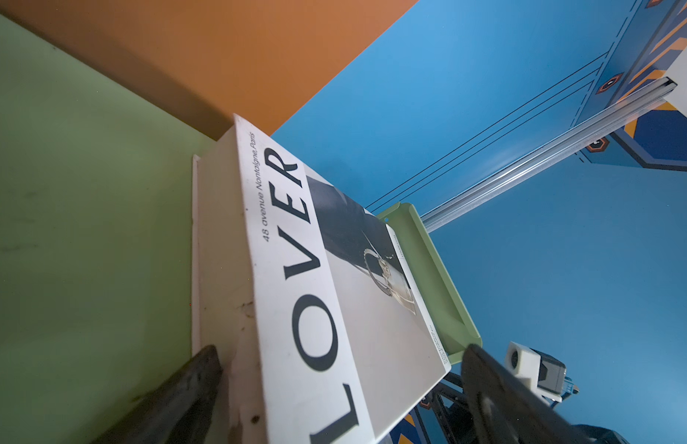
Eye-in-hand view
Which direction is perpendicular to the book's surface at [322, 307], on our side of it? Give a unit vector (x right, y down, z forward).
x=0.80, y=-0.48, z=-0.36
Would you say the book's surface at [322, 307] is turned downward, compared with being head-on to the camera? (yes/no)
No.
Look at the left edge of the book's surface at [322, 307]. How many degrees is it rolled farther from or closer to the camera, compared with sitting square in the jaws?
Closer to the camera by 53 degrees.
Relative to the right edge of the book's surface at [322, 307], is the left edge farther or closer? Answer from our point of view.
Closer.
